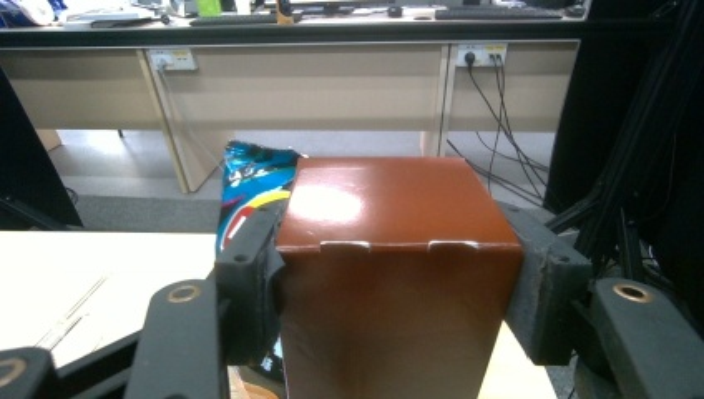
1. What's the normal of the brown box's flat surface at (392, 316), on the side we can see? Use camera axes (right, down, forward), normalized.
x=0.03, y=0.47, z=-0.88
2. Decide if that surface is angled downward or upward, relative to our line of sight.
down
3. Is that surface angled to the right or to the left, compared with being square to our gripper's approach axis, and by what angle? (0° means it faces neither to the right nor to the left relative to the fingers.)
right by 2°
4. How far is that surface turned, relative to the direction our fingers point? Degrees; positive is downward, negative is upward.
10
